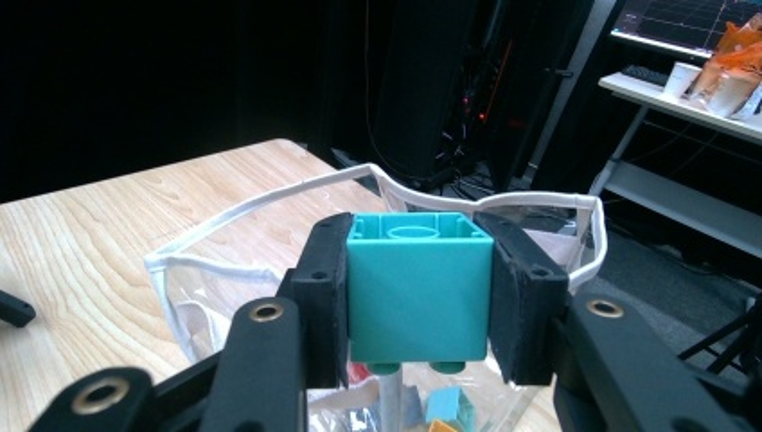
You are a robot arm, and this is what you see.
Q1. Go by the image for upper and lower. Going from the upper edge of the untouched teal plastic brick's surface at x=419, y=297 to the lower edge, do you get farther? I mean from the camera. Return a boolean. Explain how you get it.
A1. Normal (right, down, forward): (0.00, 0.19, -0.98)
Result: true

